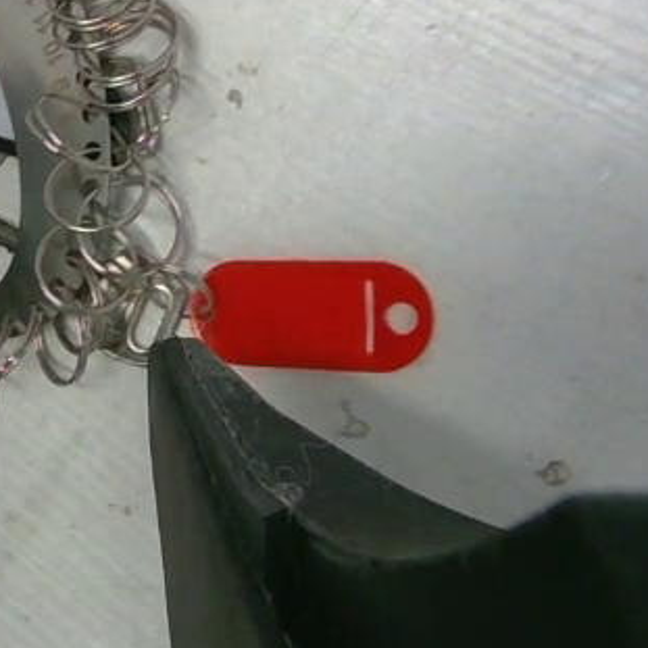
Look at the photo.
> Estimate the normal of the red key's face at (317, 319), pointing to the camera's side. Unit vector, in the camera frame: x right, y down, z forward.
[-0.19, 0.13, -0.97]
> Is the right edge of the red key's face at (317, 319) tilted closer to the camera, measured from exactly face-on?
Yep
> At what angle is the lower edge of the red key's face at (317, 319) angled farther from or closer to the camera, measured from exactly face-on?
7° farther
